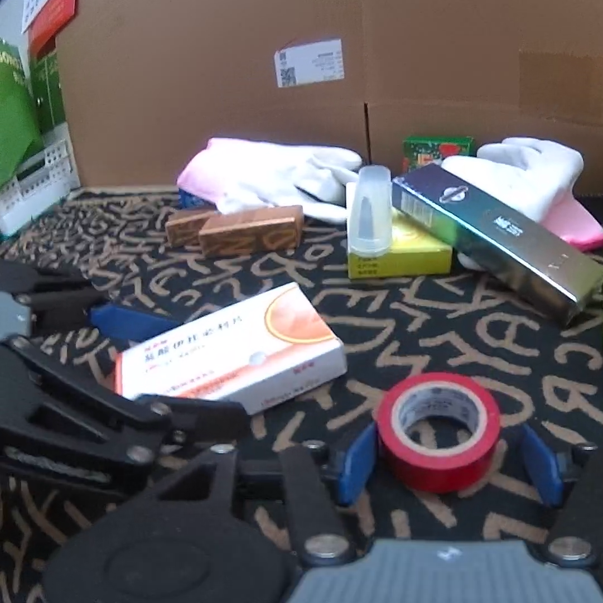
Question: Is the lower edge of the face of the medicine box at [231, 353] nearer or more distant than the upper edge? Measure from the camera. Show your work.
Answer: Normal (right, down, forward): x=-0.17, y=-0.77, z=-0.61
Result: Nearer

